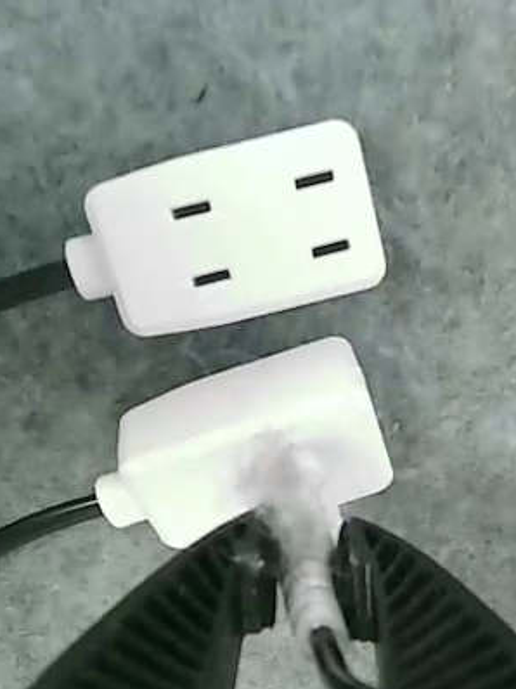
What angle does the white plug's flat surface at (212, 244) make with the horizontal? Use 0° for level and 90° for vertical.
2 degrees
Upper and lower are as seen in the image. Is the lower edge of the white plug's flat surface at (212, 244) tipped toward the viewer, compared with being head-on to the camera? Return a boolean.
false
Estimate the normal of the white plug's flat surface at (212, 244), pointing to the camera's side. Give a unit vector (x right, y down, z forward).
x=-0.08, y=0.33, z=-0.94
